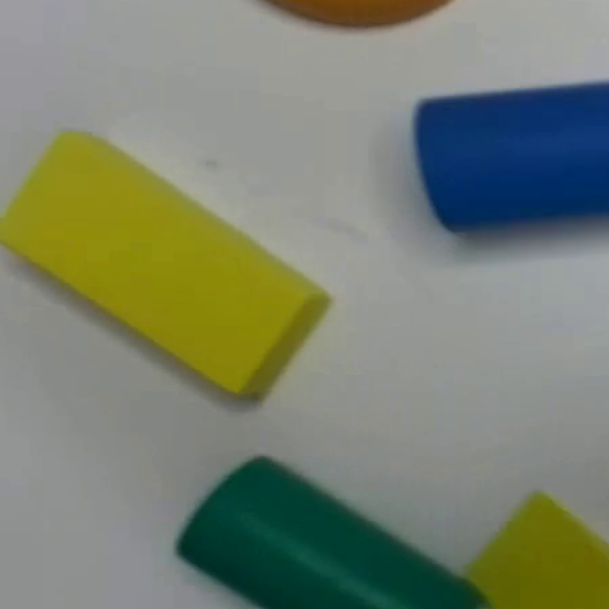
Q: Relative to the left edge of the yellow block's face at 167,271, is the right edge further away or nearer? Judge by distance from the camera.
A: nearer
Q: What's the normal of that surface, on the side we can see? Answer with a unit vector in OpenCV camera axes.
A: x=-0.39, y=-0.02, z=-0.92
